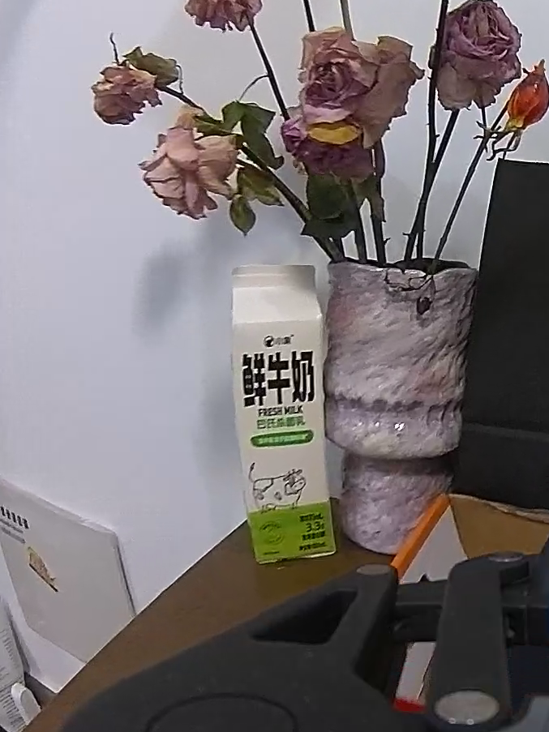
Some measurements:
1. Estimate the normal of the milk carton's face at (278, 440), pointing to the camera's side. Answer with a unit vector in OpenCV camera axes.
x=0.08, y=0.20, z=-0.98
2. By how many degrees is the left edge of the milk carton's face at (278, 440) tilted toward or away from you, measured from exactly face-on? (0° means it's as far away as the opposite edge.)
Toward by 6°
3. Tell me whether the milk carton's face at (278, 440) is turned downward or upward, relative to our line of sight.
Down
